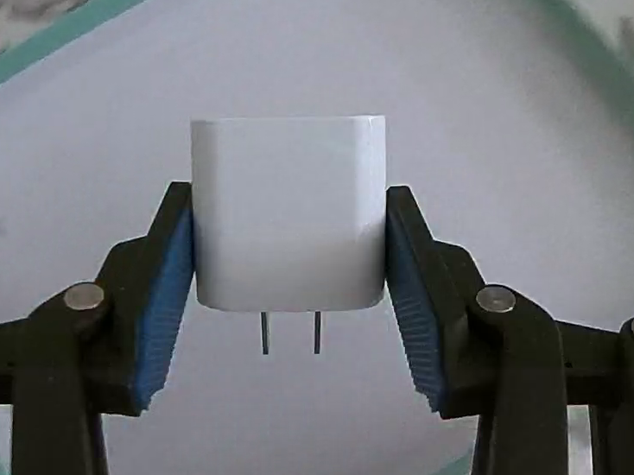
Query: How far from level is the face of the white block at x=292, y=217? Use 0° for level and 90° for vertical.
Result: 26 degrees
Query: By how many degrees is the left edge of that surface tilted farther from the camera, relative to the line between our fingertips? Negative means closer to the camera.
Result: -2
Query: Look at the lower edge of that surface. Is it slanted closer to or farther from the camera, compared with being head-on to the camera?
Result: Farther
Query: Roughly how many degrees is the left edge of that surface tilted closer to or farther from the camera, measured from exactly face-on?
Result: Closer by 3 degrees
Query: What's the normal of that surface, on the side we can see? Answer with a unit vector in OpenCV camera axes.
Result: (0.10, 0.21, -0.97)
